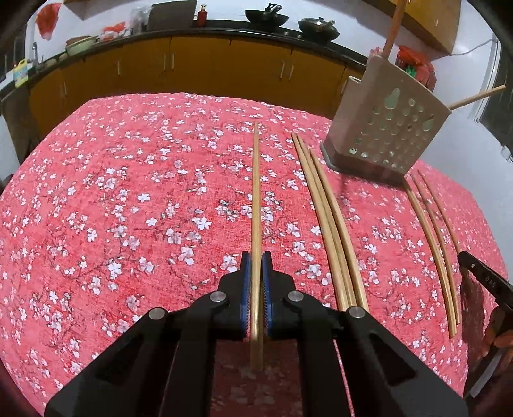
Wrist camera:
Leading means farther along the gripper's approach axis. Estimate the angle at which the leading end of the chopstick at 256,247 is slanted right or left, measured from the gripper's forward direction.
0 degrees.

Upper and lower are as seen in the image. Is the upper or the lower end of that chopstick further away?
Upper.

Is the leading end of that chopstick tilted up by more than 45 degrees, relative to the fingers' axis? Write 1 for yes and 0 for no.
0

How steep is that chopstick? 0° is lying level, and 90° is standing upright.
3 degrees.

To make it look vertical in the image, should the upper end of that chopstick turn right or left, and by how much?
0 degrees.

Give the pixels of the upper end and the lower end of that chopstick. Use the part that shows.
256,121 and 256,371

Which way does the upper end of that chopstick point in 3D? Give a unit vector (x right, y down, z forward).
(0.00, -0.74, 0.67)

